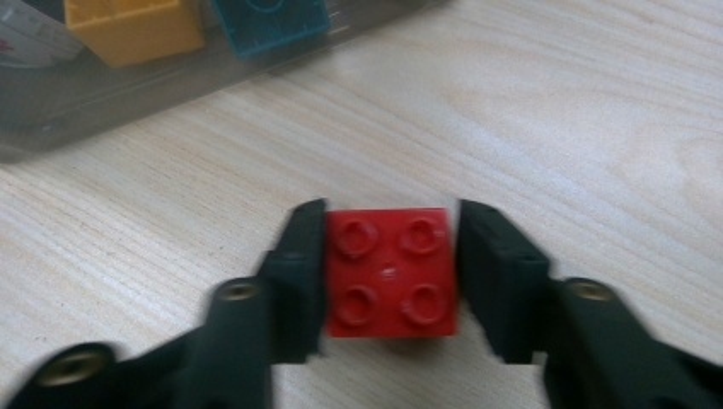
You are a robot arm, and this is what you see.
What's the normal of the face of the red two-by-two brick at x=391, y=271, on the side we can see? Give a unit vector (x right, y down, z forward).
x=-0.02, y=-0.22, z=-0.97
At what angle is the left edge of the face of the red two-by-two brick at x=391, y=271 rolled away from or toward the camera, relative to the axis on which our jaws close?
Away from the camera by 2°
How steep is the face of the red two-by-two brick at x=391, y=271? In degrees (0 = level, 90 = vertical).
1°
